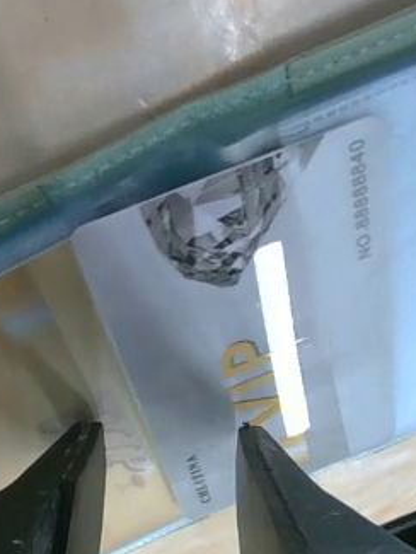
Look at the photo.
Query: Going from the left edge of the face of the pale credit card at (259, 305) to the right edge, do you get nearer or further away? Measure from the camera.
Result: Further away.
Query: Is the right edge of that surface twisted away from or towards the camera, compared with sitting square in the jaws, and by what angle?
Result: 18° away.
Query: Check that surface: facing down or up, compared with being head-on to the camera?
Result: Down.
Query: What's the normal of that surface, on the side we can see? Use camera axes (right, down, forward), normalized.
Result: x=0.35, y=0.52, z=-0.78
